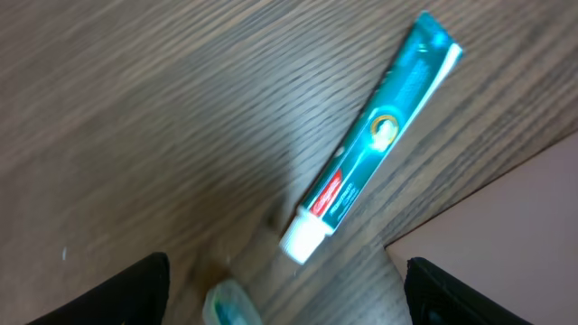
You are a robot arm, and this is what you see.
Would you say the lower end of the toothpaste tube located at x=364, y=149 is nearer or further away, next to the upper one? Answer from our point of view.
nearer
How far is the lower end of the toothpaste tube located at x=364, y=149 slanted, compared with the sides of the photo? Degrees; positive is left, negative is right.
35
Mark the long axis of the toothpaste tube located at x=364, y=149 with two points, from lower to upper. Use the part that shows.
x=290, y=256 and x=450, y=24
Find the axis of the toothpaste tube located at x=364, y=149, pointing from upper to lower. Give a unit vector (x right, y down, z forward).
(-0.59, 0.80, -0.12)
